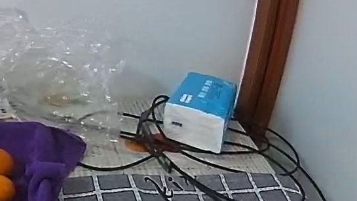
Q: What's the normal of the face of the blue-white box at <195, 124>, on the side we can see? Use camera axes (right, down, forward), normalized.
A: [-0.25, 0.31, -0.92]
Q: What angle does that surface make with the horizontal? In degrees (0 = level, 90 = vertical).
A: 86°
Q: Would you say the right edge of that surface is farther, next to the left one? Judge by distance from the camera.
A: no
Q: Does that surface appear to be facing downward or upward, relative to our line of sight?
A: downward
